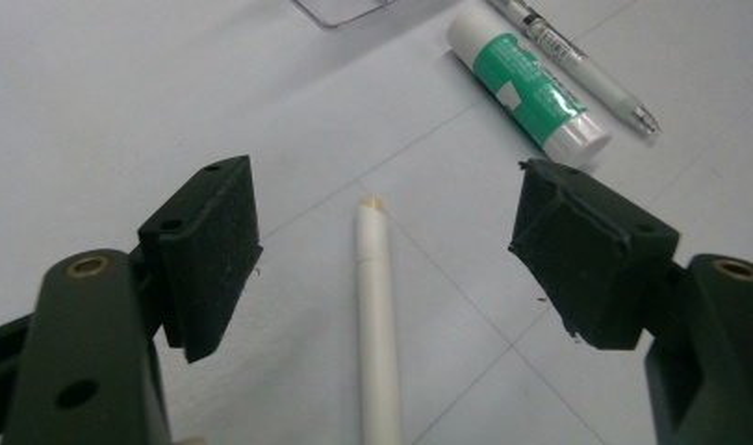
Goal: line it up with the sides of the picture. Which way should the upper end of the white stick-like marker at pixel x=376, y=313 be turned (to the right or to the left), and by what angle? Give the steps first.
Ends: upper x=368, y=197; lower x=384, y=444
Result: turn it 4 deg right
